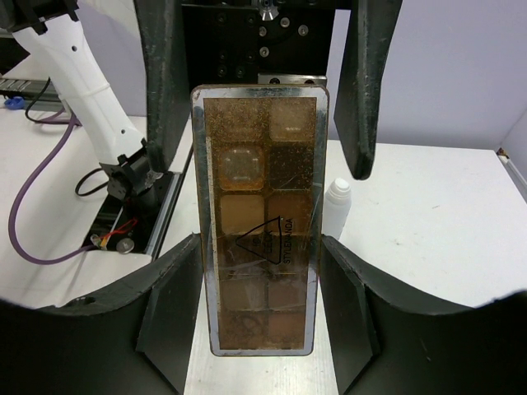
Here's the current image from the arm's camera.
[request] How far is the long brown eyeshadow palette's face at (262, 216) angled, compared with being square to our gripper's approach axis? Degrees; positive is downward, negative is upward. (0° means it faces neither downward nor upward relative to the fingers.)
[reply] -31
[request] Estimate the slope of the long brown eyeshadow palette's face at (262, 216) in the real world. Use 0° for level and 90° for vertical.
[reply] 60°
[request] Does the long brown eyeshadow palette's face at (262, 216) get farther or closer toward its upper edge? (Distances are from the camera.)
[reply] Closer
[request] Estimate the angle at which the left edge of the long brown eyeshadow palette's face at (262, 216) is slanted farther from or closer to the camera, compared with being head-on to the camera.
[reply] 0°
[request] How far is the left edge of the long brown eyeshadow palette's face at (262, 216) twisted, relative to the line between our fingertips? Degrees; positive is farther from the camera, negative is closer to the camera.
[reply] -1
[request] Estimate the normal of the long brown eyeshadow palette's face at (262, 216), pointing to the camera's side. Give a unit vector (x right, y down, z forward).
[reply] x=0.01, y=0.31, z=-0.95
